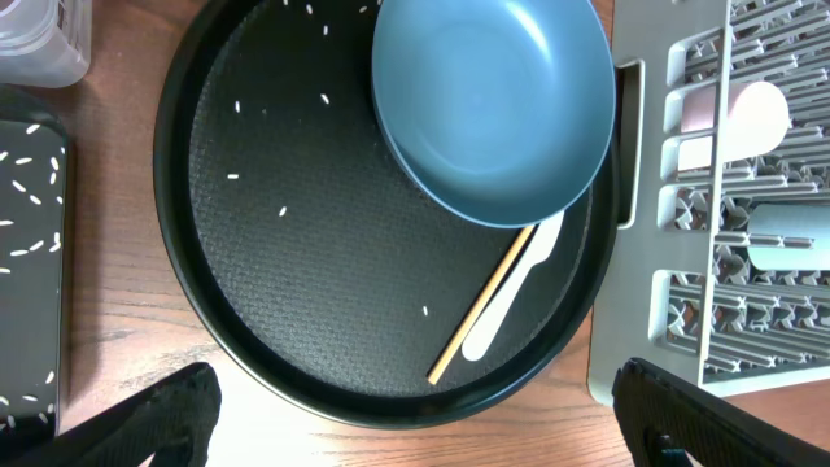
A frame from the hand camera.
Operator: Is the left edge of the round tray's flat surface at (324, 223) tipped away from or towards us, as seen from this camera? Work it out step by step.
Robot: Normal (right, down, forward): [0.41, 0.03, -0.91]
Result: Towards
